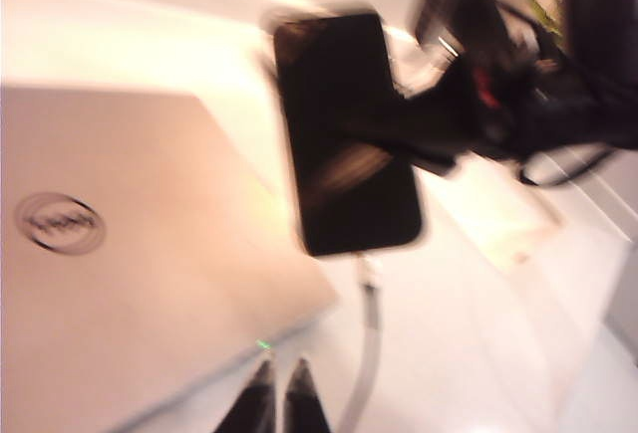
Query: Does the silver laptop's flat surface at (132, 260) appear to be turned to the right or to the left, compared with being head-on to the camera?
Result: to the right
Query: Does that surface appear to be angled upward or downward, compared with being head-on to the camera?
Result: upward
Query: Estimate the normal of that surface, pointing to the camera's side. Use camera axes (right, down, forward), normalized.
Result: (0.55, -0.59, -0.59)
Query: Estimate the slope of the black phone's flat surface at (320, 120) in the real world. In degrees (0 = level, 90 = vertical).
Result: 49 degrees
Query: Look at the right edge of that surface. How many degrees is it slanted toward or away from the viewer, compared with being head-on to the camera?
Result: 8 degrees away from the viewer
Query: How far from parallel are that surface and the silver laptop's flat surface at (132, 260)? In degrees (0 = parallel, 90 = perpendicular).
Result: 48 degrees
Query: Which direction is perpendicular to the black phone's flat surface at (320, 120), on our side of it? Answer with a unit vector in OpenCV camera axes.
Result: (0.13, -0.03, -0.99)
